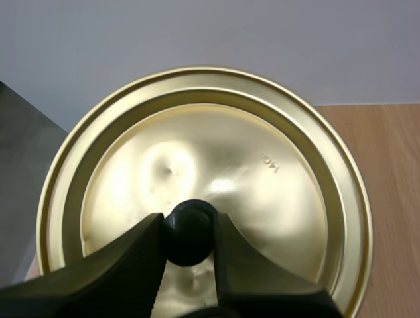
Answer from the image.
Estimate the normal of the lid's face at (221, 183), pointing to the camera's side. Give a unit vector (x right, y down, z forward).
(-0.11, -0.16, -0.98)
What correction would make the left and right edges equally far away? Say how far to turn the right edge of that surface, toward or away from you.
Turn it 4° away from me.
